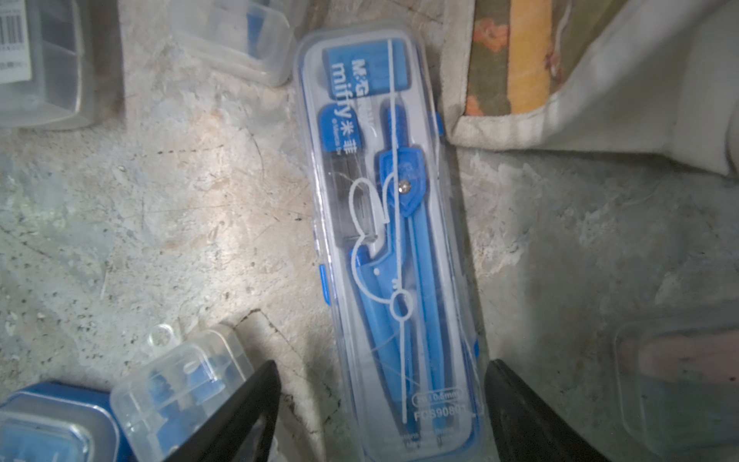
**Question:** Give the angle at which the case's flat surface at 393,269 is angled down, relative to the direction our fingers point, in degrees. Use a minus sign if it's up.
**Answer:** -26

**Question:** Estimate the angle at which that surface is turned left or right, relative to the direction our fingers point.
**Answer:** right by 3 deg

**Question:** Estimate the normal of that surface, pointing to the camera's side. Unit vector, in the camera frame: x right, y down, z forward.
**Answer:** (0.01, 0.01, -1.00)

